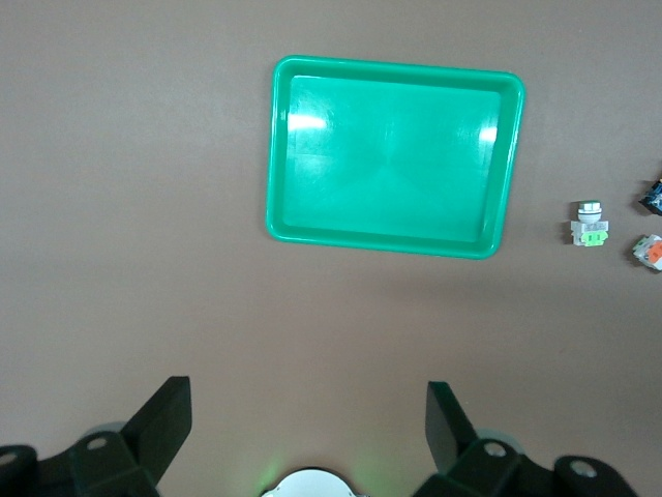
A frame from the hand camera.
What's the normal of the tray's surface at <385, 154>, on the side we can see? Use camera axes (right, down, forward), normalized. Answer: (-0.05, 0.21, -0.98)
